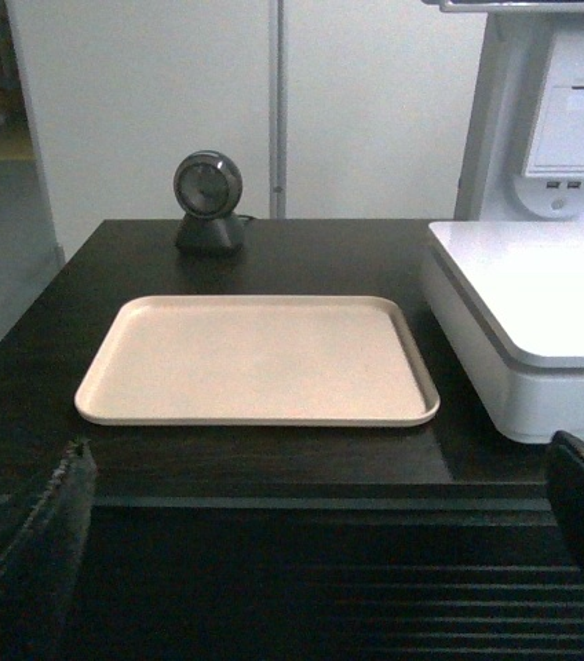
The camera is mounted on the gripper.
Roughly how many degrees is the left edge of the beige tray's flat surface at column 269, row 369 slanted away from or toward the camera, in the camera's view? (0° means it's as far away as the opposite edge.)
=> 2° away
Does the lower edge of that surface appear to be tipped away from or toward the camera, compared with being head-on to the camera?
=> Toward
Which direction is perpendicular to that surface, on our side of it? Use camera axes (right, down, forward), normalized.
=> [0.00, -0.87, -0.49]
